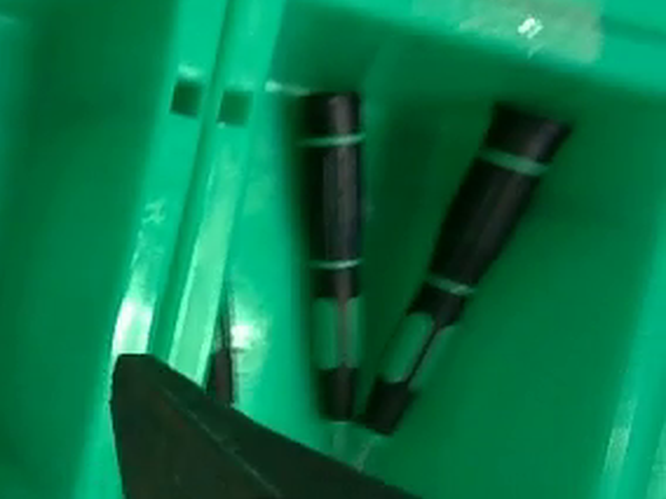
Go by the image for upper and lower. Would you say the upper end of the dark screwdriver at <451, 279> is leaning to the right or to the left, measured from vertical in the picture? right
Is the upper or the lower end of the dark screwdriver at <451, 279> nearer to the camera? upper
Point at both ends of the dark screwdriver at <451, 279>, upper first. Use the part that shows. <536, 114> and <372, 432>
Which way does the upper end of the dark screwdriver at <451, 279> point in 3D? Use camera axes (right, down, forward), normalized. (0.38, -0.90, -0.19)
